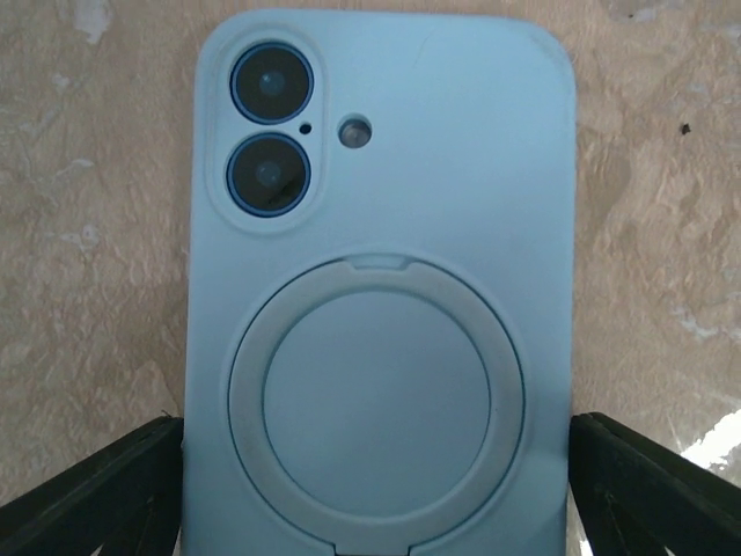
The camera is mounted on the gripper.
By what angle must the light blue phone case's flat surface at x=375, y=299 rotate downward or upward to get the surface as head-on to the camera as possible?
turn it up by 2 deg
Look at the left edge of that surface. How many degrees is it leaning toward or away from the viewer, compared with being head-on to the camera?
toward by 1 deg
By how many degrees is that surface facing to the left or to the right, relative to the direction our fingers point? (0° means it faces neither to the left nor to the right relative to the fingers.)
right by 2 deg
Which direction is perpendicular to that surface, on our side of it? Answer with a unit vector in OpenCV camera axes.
[0.00, -0.01, -1.00]
